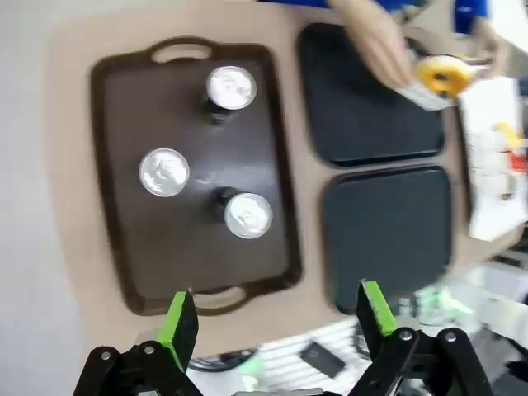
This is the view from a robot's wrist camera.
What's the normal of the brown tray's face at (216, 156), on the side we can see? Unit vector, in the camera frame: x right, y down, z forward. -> [0.26, 0.08, -0.96]
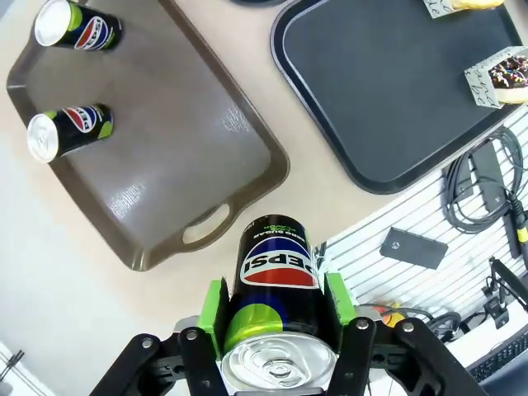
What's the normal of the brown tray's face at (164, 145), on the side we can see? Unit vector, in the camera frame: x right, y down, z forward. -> [-0.06, 0.35, -0.93]
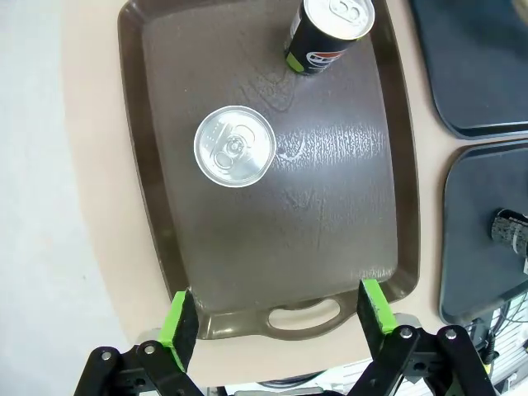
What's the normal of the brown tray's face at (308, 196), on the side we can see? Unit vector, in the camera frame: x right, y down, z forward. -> [0.05, 0.18, -0.98]
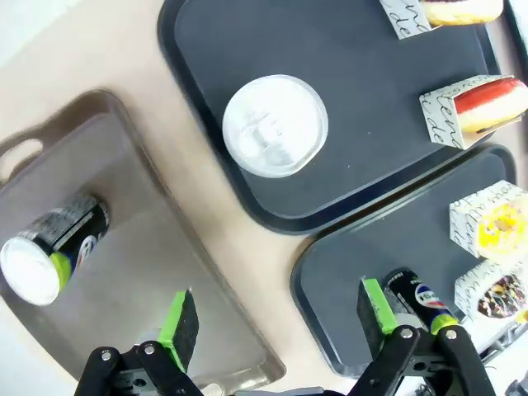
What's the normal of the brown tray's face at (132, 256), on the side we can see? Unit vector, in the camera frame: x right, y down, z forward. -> [0.12, 0.31, -0.94]
